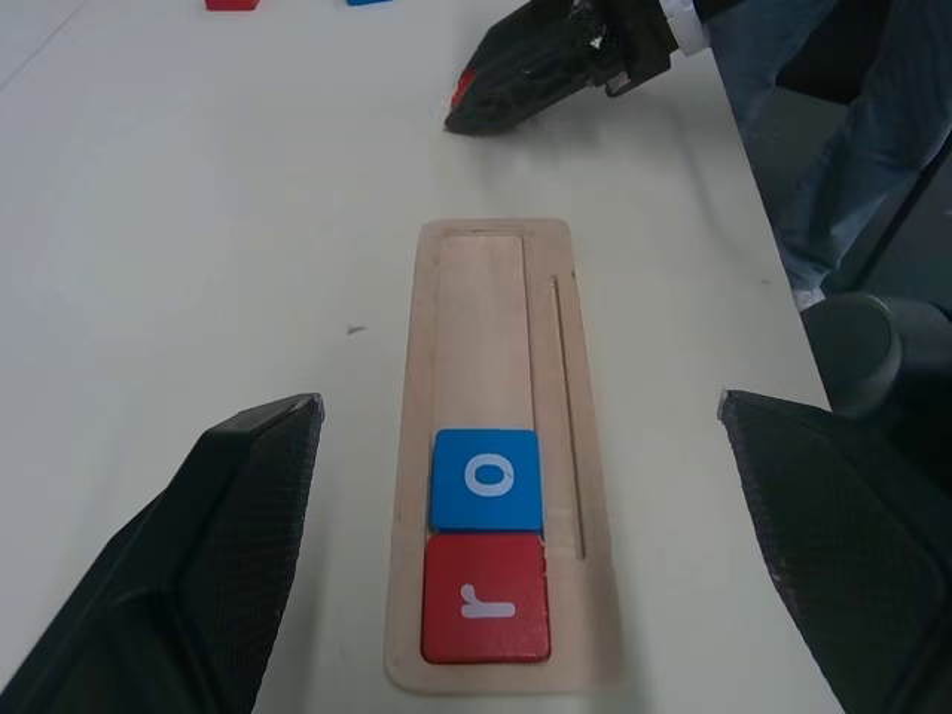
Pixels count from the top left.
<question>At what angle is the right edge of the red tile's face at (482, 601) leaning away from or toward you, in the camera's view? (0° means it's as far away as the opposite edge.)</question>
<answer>0 degrees</answer>
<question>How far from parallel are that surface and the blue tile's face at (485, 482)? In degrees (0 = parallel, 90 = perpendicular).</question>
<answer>1 degree</answer>
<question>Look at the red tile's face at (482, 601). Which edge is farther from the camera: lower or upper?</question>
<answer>Upper</answer>
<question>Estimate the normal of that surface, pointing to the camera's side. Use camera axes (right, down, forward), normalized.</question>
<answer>(-0.01, -0.56, -0.83)</answer>
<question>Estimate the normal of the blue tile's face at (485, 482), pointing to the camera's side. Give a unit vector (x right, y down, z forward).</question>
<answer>(0.00, -0.57, -0.82)</answer>
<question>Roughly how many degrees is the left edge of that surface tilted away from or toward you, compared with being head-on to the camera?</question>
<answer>Toward by 1 degree</answer>
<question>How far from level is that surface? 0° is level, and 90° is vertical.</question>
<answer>1 degree</answer>
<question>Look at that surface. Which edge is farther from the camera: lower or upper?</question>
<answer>Upper</answer>
